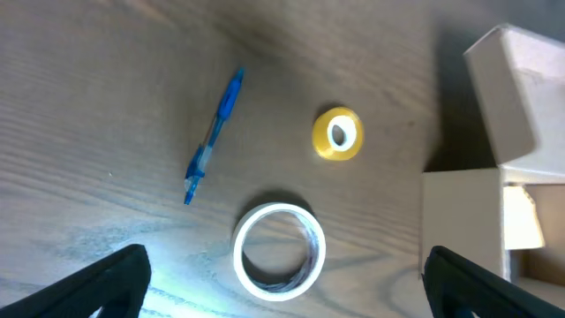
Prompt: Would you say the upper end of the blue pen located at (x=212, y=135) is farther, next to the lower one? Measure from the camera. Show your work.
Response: Ends: upper (x=243, y=69); lower (x=181, y=202)
Axis, lower to upper (right, down, forward): x=0.37, y=-0.91, z=0.17
Result: yes

